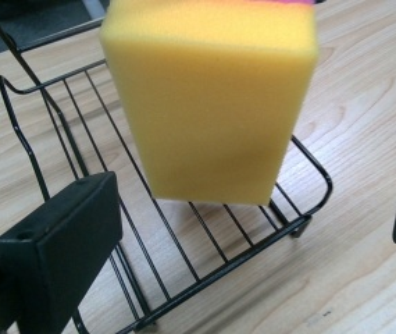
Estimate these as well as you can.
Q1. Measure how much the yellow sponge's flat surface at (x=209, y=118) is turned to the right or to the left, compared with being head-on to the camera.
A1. Left by 5 degrees

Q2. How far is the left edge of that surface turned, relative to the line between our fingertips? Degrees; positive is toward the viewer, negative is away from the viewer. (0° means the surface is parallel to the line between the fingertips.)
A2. -2

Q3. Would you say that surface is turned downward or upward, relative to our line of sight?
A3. Down

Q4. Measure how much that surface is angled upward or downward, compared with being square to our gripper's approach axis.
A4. Down by 39 degrees

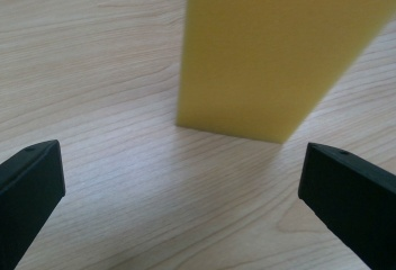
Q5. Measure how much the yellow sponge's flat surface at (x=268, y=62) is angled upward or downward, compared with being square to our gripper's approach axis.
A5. Down by 41 degrees

